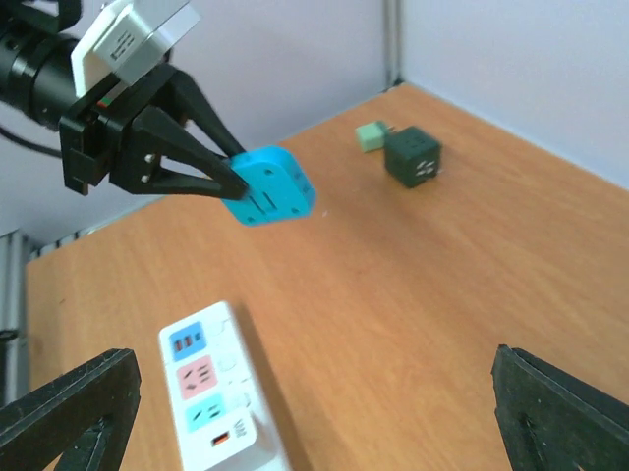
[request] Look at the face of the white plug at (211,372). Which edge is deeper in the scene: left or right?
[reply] left
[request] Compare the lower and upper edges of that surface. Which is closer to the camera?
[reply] lower
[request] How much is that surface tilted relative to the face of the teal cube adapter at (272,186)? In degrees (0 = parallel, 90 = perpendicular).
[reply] 88 degrees
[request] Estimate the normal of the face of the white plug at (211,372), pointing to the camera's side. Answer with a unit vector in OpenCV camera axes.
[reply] [-0.17, -0.66, -0.73]
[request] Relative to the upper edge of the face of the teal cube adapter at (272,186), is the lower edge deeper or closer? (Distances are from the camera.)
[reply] deeper
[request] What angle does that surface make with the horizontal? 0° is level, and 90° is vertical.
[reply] 89 degrees
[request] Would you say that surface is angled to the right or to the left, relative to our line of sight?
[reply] left
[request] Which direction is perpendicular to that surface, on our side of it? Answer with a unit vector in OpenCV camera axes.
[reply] [-0.21, 0.73, -0.66]
